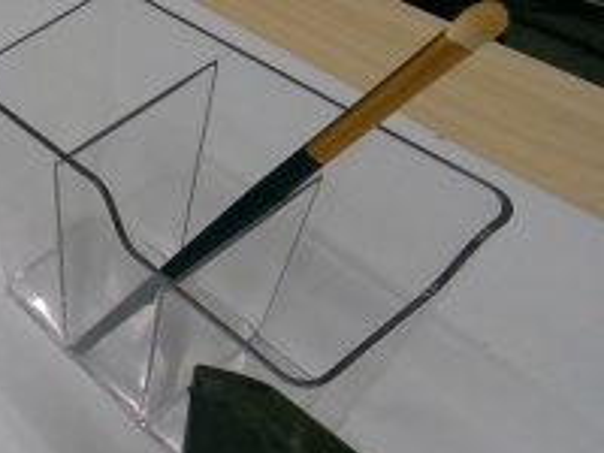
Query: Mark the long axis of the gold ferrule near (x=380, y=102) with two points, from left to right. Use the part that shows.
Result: (x=313, y=155) and (x=459, y=41)
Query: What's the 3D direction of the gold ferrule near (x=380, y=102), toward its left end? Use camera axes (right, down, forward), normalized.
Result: (-0.73, 0.54, 0.43)
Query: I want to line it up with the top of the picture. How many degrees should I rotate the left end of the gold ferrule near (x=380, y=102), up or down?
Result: turn it 38° up
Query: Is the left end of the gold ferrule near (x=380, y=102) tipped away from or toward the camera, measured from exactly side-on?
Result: away from the camera
